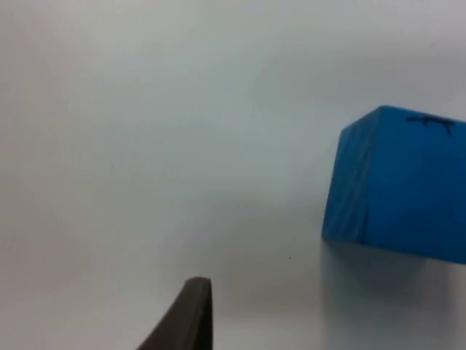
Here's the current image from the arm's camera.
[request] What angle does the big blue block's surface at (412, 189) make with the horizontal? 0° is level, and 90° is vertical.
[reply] 2 deg
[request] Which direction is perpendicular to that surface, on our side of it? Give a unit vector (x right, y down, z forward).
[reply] x=0.04, y=-0.10, z=-0.99
